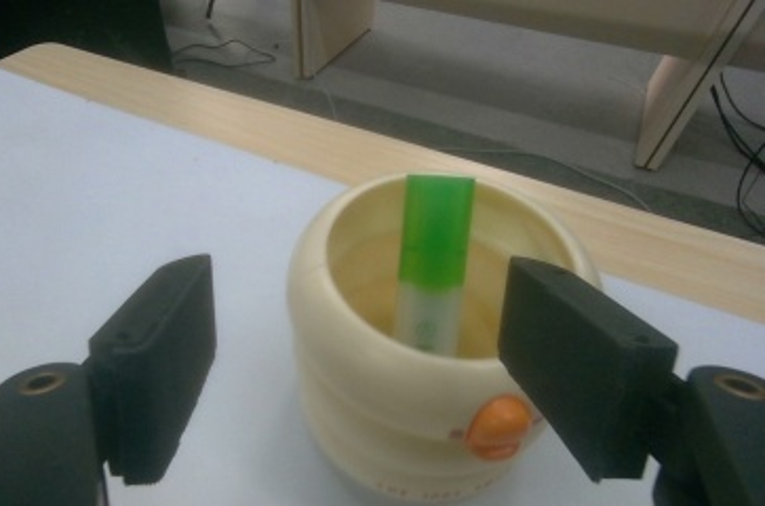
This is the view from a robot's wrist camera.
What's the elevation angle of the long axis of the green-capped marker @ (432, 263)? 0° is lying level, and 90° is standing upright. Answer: 53 deg
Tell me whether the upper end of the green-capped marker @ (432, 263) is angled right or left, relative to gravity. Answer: Left
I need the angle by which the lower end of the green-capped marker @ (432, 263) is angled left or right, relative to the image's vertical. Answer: Left by 6 deg
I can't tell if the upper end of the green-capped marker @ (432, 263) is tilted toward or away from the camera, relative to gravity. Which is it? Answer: Away
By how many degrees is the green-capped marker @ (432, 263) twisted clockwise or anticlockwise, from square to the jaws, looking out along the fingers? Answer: Clockwise by 3 deg
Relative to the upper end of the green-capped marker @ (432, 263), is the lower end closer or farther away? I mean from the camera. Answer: Farther away
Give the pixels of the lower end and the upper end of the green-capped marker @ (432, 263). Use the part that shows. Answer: (422, 352) and (441, 175)
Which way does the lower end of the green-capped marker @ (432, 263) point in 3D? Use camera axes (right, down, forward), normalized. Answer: x=-0.08, y=0.97, z=0.22
